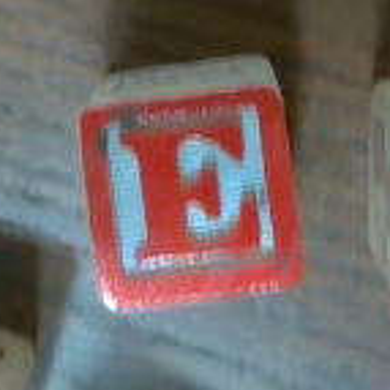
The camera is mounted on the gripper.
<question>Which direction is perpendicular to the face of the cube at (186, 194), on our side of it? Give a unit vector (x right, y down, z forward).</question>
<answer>[-0.04, 0.26, -0.96]</answer>
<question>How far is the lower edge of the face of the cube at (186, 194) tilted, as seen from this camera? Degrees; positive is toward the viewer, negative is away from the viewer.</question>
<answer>-15</answer>
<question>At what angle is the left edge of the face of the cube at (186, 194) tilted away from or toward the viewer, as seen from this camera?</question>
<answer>3° away from the viewer</answer>
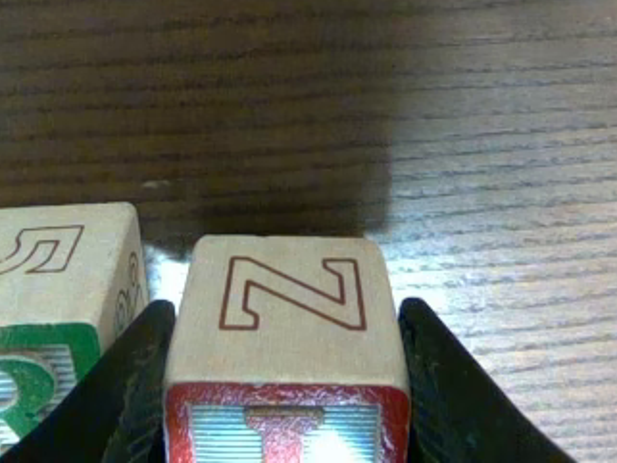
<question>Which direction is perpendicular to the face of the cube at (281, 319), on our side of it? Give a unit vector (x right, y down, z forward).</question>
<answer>[0.02, -0.83, -0.55]</answer>
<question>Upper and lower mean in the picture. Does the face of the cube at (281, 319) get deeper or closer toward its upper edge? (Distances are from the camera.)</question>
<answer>Deeper</answer>
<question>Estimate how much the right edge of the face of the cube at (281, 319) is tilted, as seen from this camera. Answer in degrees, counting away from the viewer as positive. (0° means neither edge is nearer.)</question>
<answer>0</answer>
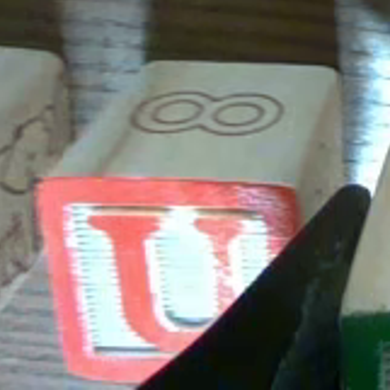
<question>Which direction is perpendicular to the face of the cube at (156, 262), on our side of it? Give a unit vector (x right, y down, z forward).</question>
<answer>[-0.31, 0.56, -0.77]</answer>
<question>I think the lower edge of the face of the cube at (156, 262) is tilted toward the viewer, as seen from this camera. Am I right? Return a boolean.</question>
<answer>False</answer>
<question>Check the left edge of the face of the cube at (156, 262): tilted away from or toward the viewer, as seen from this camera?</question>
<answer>Away from the viewer</answer>
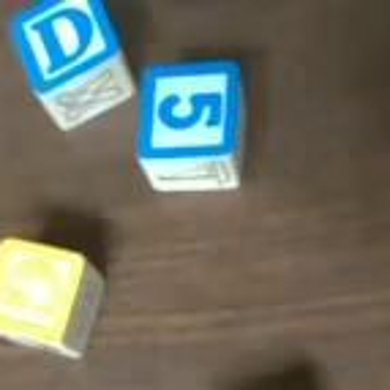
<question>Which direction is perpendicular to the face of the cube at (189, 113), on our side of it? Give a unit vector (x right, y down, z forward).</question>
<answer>[-0.15, -0.32, -0.94]</answer>
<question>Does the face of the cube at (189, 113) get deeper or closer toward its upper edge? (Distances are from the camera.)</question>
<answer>Deeper</answer>
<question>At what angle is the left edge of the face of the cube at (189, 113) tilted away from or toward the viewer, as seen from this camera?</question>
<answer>10° away from the viewer</answer>
